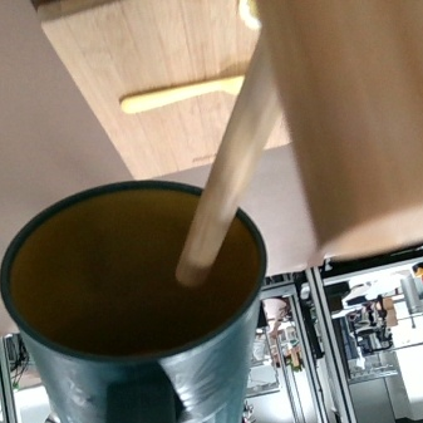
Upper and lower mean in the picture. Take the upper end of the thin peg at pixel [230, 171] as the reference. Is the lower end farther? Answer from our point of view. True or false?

true

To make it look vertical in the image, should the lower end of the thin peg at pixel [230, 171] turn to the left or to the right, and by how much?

turn it 21° to the right

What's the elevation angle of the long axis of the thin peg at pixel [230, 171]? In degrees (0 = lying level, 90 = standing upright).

20°

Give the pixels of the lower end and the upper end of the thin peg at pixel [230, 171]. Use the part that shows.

[185, 286] and [282, 39]

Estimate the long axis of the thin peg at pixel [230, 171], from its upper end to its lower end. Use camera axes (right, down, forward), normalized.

(-0.26, 0.68, 0.69)

